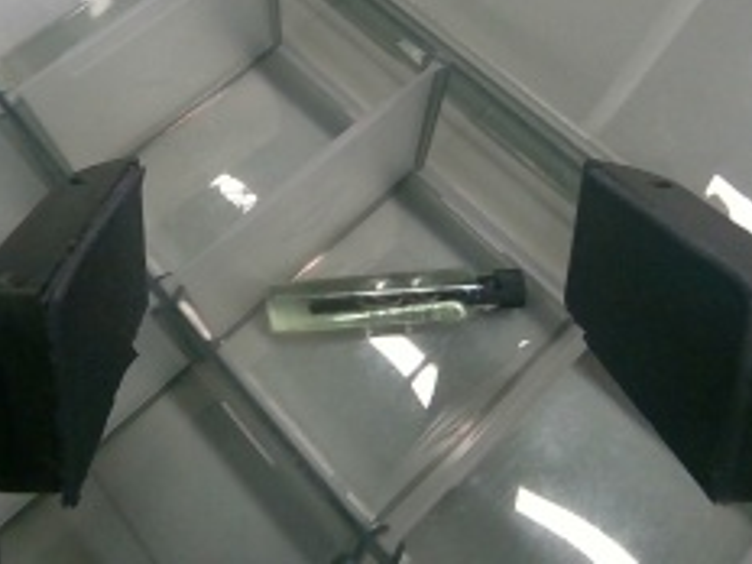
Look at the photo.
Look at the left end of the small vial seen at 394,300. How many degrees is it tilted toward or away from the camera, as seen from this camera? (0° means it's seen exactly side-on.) toward the camera by 8 deg
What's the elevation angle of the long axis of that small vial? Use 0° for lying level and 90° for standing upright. 0 deg
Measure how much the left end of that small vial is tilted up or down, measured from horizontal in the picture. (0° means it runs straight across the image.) down by 5 deg
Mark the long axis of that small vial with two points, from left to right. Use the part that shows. 268,311 and 525,288
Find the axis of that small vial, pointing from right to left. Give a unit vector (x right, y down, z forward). [-0.99, 0.09, -0.10]
